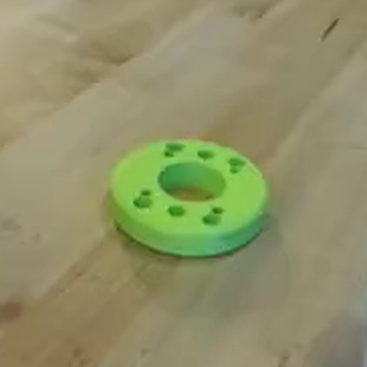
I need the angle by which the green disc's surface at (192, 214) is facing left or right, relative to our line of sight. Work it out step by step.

Normal (right, down, forward): x=0.07, y=-0.78, z=-0.63
Result: 7° right

